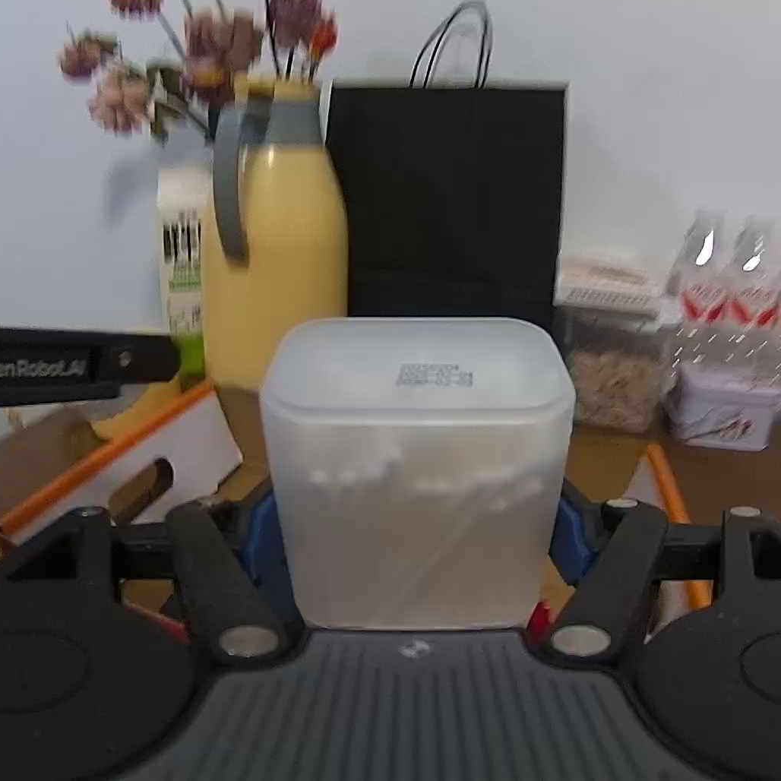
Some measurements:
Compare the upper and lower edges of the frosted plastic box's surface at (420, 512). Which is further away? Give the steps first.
Normal (right, down, forward): x=-0.03, y=0.45, z=-0.89
Result: lower
